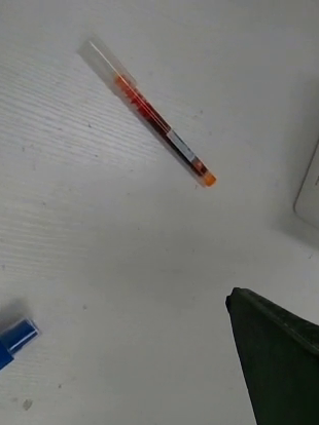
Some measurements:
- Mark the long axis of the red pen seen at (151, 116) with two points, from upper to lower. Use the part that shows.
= (85, 43) and (212, 184)
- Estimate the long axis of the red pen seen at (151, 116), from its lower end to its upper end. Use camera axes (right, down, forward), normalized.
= [-0.66, -0.65, -0.37]
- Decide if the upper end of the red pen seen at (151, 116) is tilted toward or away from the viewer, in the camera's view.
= Toward
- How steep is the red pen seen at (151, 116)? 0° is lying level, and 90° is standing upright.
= 2°
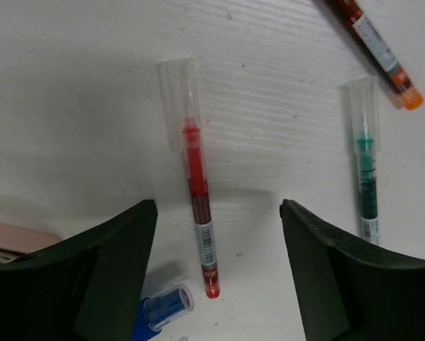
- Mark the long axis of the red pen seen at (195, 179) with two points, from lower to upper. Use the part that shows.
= (217, 297) and (173, 60)
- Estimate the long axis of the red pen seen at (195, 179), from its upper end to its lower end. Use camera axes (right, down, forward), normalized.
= [0.15, 0.93, 0.34]
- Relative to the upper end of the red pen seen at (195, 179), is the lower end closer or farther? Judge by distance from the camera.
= Farther
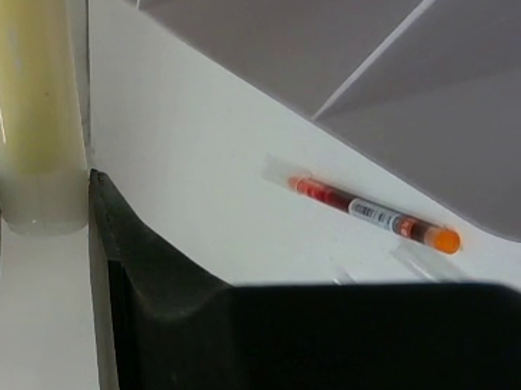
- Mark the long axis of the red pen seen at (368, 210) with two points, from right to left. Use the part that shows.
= (459, 246) and (288, 179)
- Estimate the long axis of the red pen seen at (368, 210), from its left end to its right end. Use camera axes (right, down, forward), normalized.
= [0.53, 0.25, -0.81]
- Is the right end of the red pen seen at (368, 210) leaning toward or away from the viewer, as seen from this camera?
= Toward
